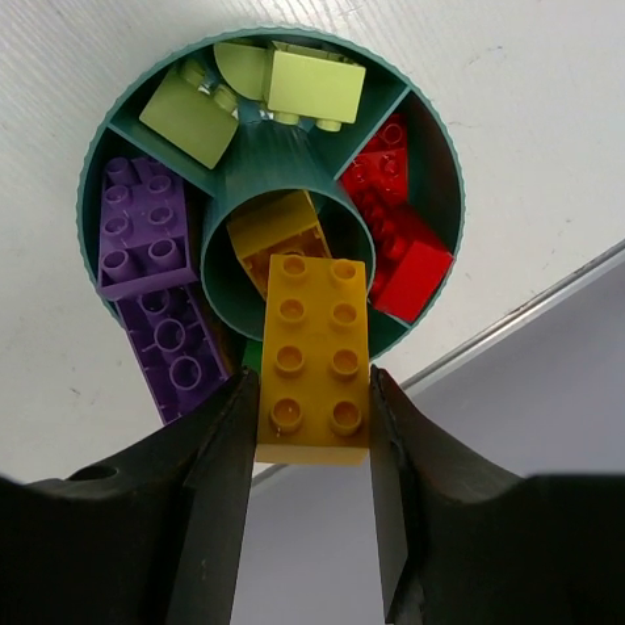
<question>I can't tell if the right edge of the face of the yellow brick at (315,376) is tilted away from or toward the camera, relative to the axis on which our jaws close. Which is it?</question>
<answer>away</answer>
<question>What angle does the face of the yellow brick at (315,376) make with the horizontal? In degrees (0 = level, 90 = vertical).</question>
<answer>62°</answer>
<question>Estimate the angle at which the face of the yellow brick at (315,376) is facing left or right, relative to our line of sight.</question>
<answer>right by 8°</answer>
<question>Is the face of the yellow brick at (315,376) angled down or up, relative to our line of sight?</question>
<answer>up</answer>
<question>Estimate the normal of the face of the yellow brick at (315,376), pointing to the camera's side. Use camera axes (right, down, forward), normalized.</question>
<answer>[0.12, -0.49, -0.87]</answer>
